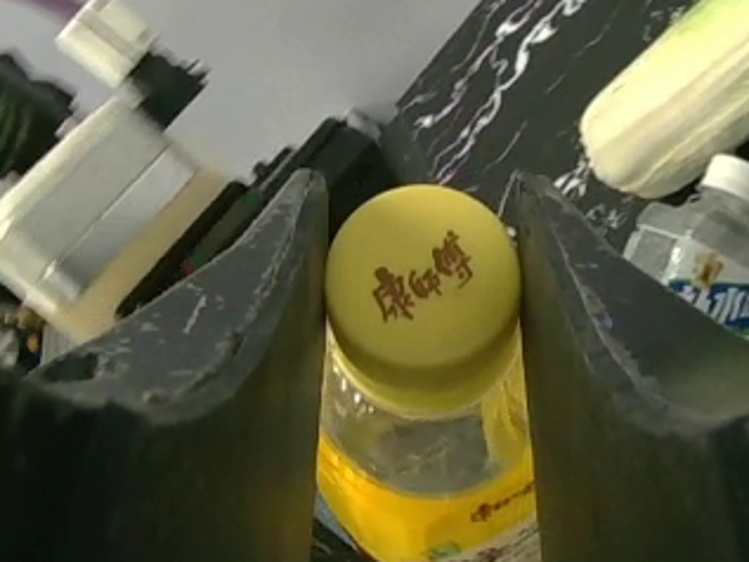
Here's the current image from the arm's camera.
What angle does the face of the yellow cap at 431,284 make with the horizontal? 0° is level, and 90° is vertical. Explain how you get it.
Normal (right, down, forward): [-0.03, -0.22, -0.98]
Up: [-0.76, -0.34, -0.55]
Result: 51°
